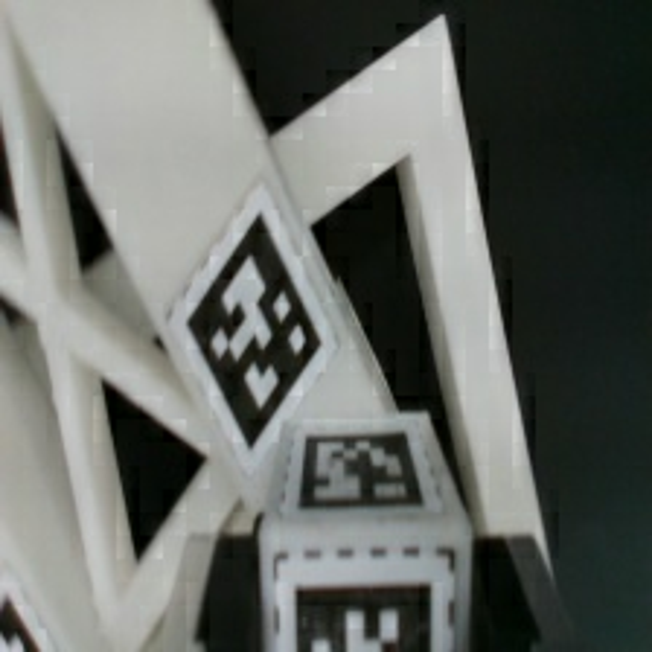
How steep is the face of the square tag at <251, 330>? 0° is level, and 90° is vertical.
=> 2 deg
